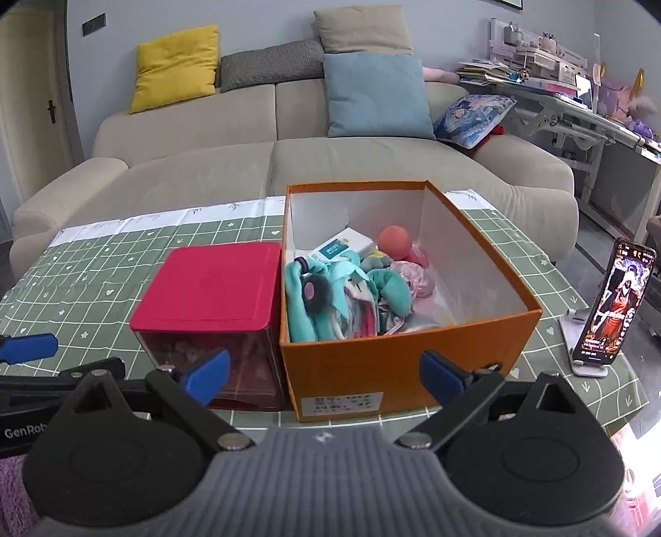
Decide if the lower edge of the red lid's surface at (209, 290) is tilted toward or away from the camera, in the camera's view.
toward
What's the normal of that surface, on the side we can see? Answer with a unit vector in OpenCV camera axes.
x=-0.02, y=-0.81, z=-0.59
